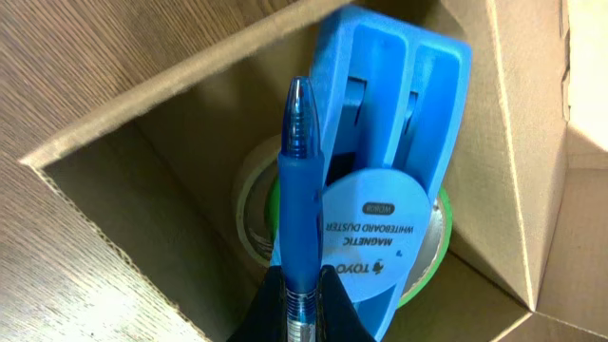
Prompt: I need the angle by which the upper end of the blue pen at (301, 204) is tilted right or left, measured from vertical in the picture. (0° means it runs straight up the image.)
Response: 0°

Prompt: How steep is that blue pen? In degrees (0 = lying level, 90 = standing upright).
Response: 0°

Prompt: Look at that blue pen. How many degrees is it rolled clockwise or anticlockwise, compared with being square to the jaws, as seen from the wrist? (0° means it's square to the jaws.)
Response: 1° anticlockwise

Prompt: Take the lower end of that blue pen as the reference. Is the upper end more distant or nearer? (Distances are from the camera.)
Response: nearer

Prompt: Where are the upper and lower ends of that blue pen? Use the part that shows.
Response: (300, 77) and (301, 341)

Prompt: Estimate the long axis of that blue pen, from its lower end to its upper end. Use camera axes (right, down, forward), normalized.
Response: x=0.00, y=-0.94, z=-0.35

